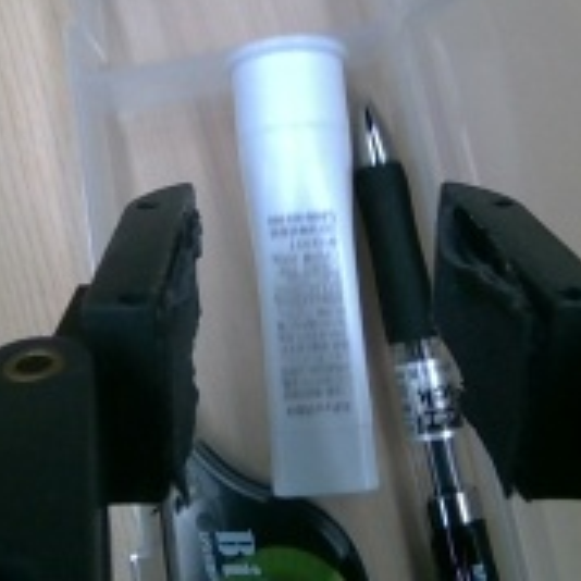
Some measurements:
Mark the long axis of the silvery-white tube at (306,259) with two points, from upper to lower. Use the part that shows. (289,38) and (323,493)
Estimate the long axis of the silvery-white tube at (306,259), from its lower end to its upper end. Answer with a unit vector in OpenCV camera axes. x=-0.07, y=-1.00, z=0.00
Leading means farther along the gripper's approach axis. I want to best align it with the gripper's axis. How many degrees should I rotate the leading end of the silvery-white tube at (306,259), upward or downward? turn it downward by 63 deg
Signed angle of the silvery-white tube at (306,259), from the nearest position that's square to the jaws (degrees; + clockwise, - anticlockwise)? -4
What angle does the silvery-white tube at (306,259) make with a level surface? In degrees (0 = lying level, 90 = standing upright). 4 deg
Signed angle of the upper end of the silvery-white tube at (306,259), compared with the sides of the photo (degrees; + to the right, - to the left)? -4
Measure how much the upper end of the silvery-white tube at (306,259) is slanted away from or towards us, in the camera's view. away from us by 3 deg
